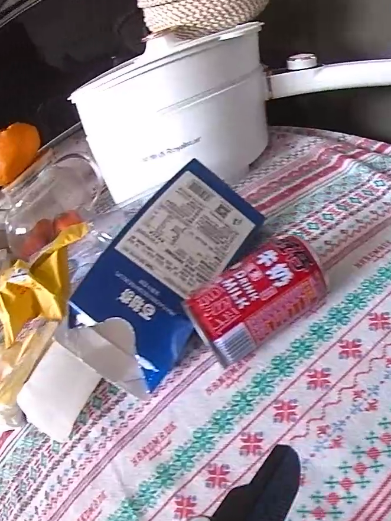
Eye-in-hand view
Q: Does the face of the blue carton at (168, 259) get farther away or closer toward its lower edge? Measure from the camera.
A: Closer.
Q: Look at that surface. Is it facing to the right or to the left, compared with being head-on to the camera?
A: Right.
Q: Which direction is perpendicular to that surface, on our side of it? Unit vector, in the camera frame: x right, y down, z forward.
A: (0.26, -0.44, -0.86)
